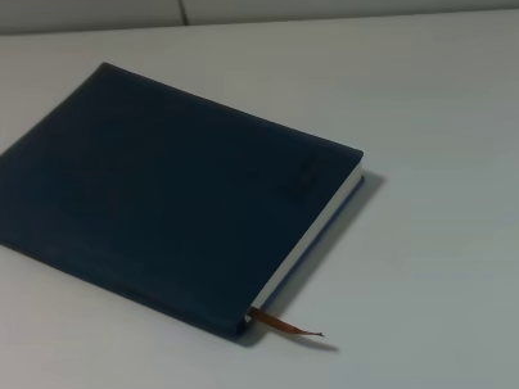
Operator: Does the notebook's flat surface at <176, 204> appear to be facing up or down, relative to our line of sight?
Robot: Up.
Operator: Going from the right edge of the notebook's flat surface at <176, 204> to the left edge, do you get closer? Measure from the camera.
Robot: No.
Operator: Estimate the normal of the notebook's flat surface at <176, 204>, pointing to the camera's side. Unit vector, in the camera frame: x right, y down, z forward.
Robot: [-0.12, -0.71, -0.69]
